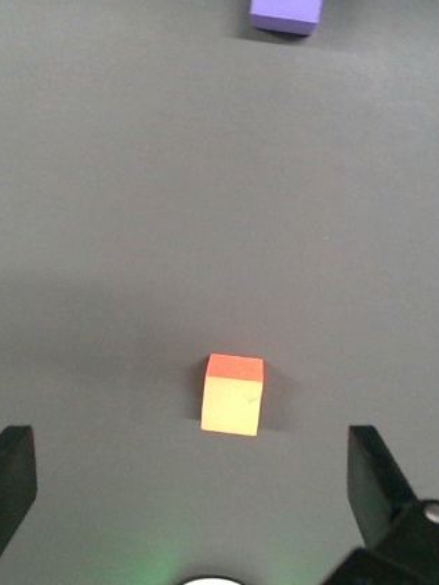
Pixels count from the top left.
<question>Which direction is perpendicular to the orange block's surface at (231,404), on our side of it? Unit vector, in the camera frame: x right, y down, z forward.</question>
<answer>(-0.07, 0.25, -0.97)</answer>
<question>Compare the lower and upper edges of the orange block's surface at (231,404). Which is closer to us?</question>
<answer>Upper.</answer>
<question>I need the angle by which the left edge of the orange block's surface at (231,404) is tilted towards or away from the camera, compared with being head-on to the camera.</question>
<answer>Away by 3°.</answer>
